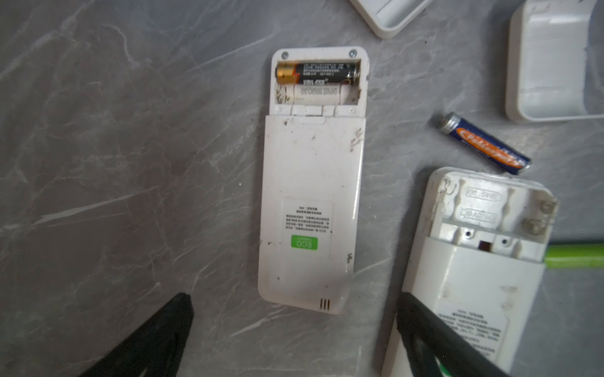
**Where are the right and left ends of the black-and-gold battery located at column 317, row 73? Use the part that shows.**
column 359, row 73 and column 275, row 73

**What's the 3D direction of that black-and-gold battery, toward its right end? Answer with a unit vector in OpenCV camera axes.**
(0.99, 0.08, -0.14)

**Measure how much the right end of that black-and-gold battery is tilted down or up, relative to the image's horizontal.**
0°

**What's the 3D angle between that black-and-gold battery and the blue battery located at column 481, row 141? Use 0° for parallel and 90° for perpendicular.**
28°

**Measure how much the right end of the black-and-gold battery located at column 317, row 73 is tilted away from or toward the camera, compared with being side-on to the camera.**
toward the camera by 6°

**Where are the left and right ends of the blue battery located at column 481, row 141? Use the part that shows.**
column 443, row 118 and column 526, row 169

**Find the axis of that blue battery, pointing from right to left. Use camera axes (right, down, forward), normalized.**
(-0.84, -0.54, 0.04)

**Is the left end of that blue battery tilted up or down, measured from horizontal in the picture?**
up

